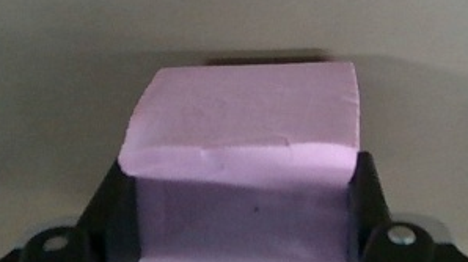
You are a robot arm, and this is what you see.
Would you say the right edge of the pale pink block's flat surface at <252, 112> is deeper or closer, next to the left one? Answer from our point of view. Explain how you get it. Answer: Normal (right, down, forward): x=-0.08, y=-0.90, z=-0.42
Result: Closer
